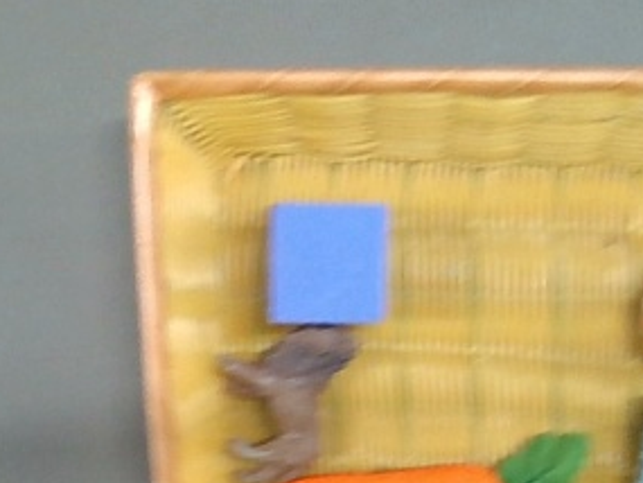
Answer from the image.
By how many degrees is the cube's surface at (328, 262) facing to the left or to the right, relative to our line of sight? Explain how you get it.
Normal (right, down, forward): (-0.03, -0.08, -1.00)
Result: 1° to the left
